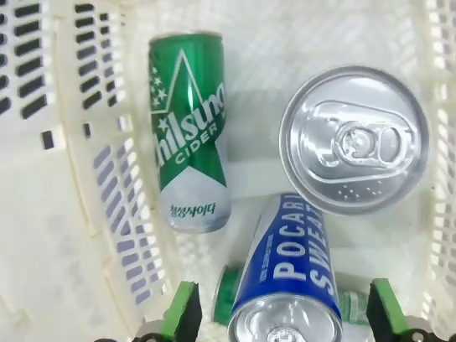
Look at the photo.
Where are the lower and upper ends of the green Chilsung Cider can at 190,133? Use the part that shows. 199,233 and 186,33
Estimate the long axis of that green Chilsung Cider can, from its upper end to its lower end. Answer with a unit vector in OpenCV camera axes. [0.06, 0.97, 0.23]
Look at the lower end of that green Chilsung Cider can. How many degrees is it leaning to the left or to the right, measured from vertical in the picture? right by 4 deg
